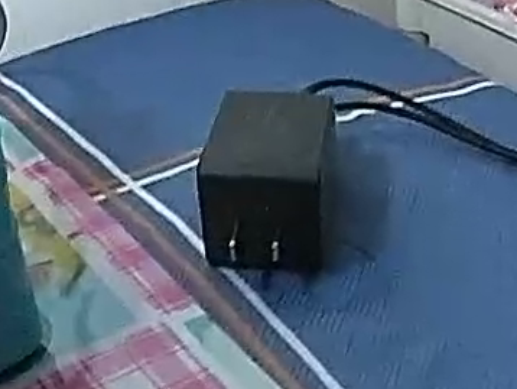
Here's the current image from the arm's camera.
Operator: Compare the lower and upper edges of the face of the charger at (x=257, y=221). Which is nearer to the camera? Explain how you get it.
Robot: Normal (right, down, forward): x=-0.10, y=0.50, z=-0.86
Result: upper
